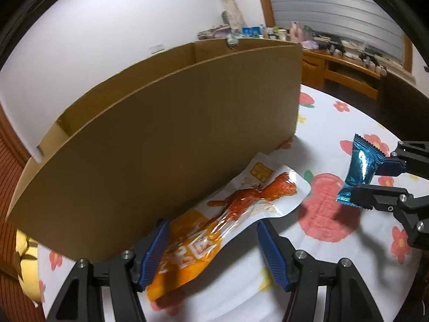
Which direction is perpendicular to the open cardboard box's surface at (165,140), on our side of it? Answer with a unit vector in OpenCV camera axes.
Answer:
x=0.55, y=0.56, z=-0.62
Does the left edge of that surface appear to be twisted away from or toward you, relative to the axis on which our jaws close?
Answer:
toward
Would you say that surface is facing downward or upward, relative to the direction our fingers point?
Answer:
down
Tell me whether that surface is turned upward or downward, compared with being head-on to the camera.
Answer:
down
